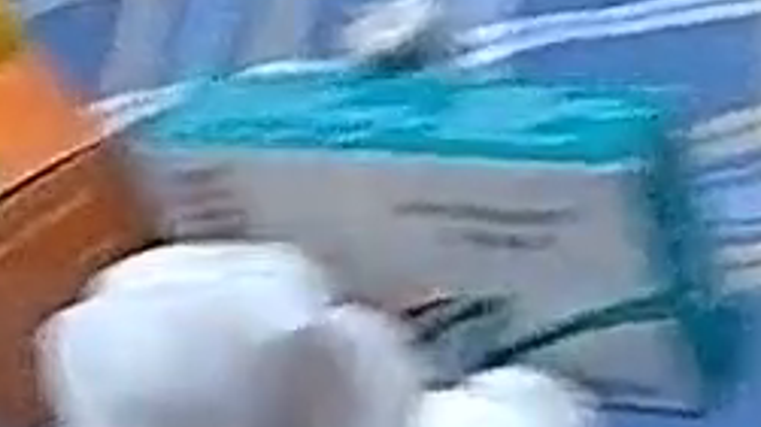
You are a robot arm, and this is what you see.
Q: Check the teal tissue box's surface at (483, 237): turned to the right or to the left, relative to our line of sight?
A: to the left
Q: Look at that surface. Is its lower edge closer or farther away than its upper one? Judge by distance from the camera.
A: farther away
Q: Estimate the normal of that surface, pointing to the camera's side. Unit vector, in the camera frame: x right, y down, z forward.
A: x=-0.48, y=0.59, z=-0.65
